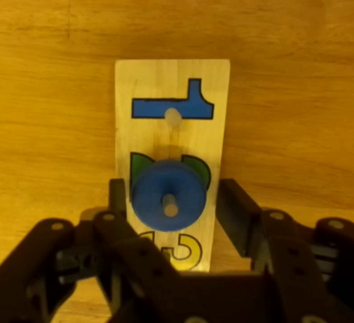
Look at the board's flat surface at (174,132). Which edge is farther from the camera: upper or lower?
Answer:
the lower edge
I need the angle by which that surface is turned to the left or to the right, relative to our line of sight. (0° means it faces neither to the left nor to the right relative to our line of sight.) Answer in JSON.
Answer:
{"direction": "right", "degrees": 5}
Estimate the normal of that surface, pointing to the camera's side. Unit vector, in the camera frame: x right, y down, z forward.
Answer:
(0.09, 0.27, -0.96)
